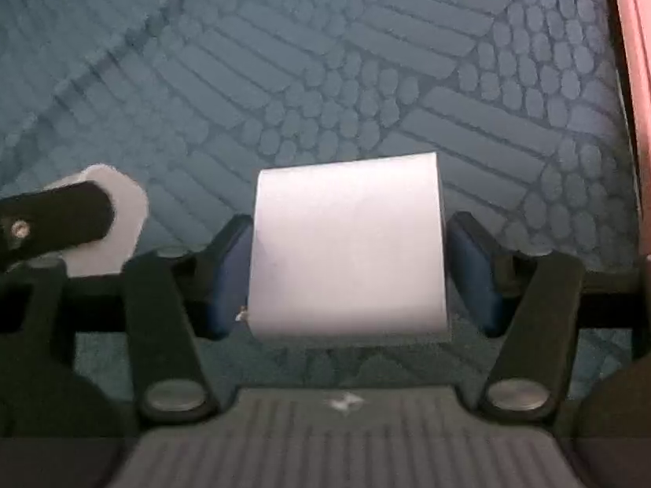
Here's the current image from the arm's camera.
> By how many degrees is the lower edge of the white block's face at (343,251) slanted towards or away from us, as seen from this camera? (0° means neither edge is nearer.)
20° towards us
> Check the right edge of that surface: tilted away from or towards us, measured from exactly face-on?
Towards us
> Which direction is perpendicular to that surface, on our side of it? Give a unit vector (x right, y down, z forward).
x=-0.18, y=-0.35, z=-0.92
